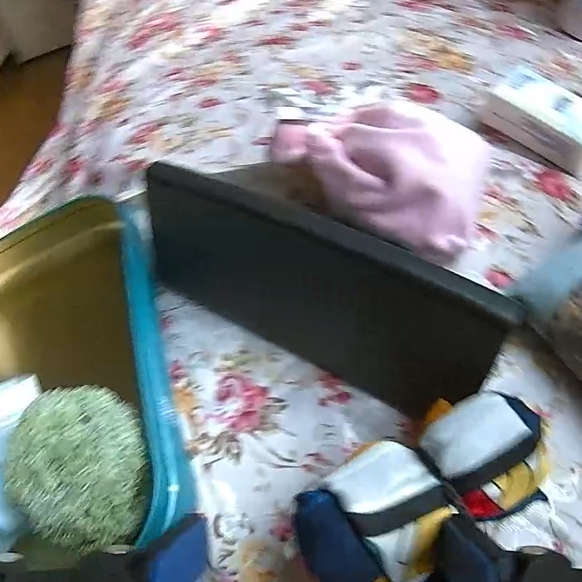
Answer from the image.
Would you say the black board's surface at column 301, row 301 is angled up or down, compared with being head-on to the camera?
Down

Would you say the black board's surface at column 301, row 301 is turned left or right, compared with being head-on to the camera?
Left

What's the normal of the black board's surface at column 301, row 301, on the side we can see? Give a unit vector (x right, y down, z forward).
x=-0.57, y=0.50, z=-0.65

